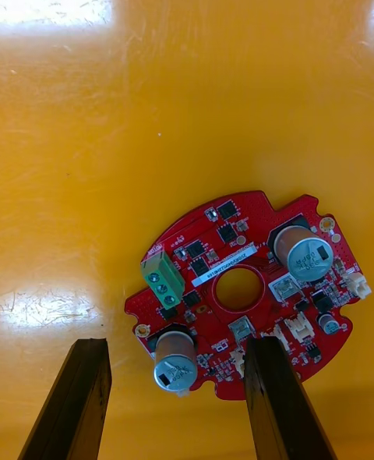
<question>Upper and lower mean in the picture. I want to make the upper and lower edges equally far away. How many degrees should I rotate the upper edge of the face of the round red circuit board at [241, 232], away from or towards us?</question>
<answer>turn it away from us by 17°</answer>
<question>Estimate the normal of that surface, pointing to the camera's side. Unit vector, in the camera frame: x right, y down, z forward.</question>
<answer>(0.05, 0.29, -0.96)</answer>
